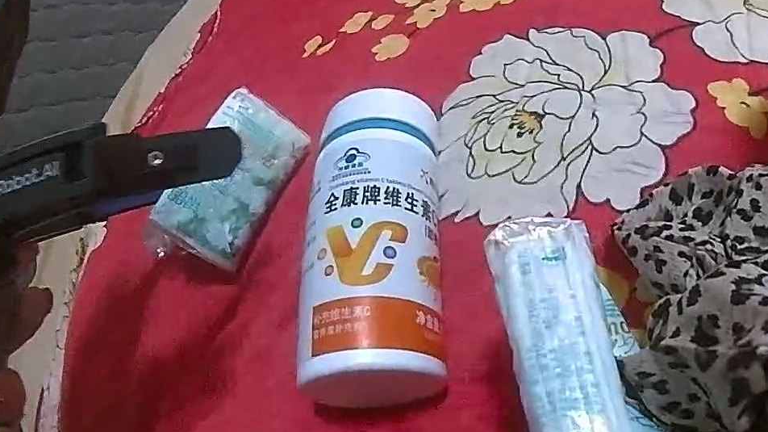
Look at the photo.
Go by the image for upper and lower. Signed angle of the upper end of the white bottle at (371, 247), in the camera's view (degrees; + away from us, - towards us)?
34
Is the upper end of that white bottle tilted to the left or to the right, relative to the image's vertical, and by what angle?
Right by 4 degrees.
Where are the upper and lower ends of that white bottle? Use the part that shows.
(389, 88) and (370, 407)
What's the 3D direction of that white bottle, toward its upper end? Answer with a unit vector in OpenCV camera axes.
(0.04, -0.83, 0.56)
